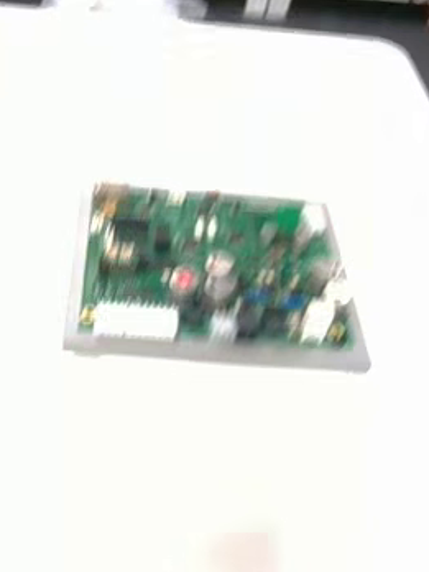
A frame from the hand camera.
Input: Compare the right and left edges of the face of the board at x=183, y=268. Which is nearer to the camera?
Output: left
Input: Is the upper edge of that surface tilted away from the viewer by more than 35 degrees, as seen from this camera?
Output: yes
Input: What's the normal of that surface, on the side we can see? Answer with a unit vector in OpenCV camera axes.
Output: (0.17, -0.70, -0.69)
